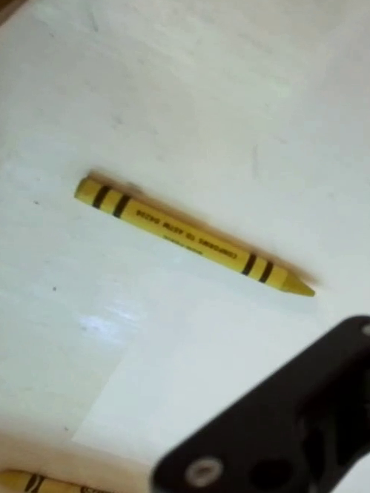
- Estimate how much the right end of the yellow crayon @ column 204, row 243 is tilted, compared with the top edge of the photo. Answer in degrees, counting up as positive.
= -25
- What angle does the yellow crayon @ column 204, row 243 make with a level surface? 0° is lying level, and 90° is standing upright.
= 2°
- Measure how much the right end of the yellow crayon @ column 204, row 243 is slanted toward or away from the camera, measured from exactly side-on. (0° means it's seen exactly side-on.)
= away by 4°
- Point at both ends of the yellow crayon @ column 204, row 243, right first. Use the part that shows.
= column 314, row 294 and column 78, row 186
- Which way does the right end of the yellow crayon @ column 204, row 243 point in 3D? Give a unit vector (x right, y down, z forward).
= (0.90, 0.44, 0.03)
